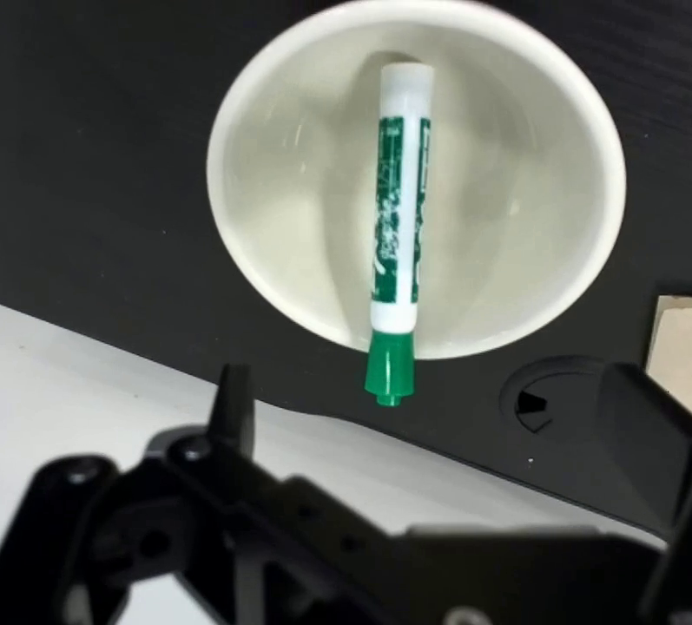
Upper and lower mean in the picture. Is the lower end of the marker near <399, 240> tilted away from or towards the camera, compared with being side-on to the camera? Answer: Away
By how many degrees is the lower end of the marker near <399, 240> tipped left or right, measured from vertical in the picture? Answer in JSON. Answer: {"direction": "left", "degrees": 4}
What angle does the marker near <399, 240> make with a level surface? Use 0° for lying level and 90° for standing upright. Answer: 23°
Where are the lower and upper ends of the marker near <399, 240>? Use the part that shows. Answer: <386, 405> and <412, 62>
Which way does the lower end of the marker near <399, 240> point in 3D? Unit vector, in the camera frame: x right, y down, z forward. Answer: x=-0.05, y=0.96, z=0.28
